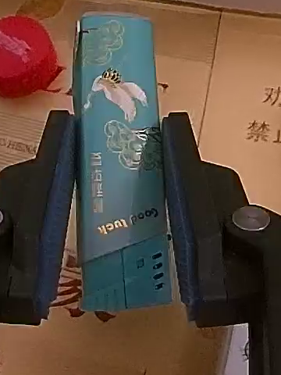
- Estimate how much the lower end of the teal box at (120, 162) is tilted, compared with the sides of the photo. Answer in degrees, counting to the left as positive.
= -2
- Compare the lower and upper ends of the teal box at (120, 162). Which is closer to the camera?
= lower
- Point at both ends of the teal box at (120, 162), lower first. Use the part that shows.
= (125, 310) and (114, 12)
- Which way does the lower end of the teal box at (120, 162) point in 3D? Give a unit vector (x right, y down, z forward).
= [0.05, 0.97, -0.25]
